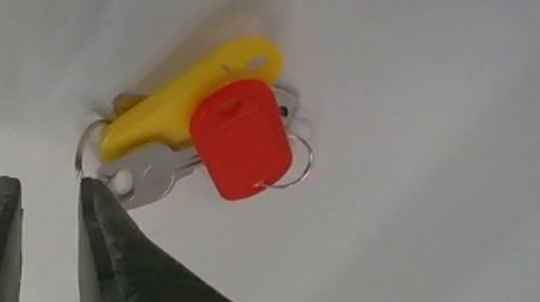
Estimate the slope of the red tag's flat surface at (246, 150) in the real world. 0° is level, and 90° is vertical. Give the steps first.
Normal (right, down, forward): x=0.40, y=0.55, z=-0.73
Up: x=0.51, y=0.58, z=-0.63
Result: 9 deg
